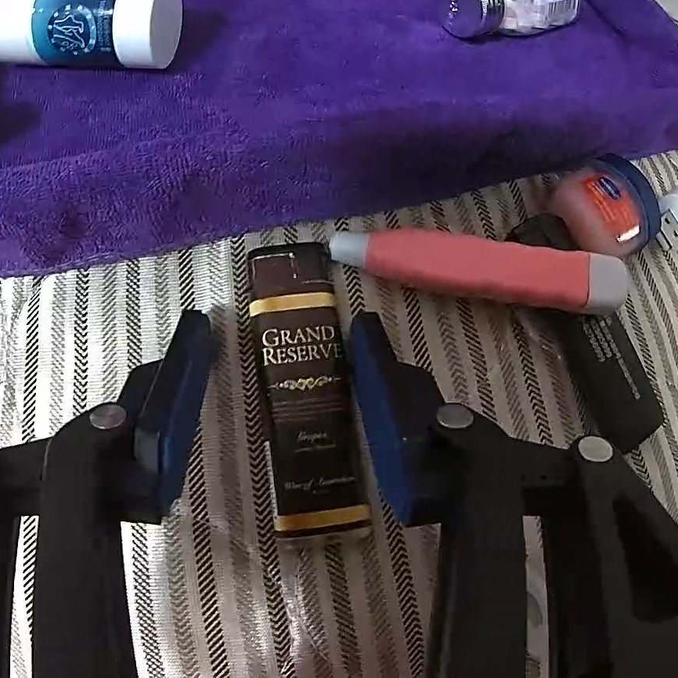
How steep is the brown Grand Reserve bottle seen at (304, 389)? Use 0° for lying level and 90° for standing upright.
0 degrees
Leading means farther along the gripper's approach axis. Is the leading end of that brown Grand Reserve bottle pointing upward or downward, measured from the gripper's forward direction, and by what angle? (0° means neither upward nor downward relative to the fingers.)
44 degrees up
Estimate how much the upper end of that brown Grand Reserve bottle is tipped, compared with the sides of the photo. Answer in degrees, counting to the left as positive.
10
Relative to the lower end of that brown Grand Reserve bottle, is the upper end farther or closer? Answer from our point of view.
farther
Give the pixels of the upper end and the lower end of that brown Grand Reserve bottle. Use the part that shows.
(278, 244) and (331, 533)
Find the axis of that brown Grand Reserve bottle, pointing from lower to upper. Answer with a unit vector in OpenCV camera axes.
(-0.21, -0.95, 0.23)
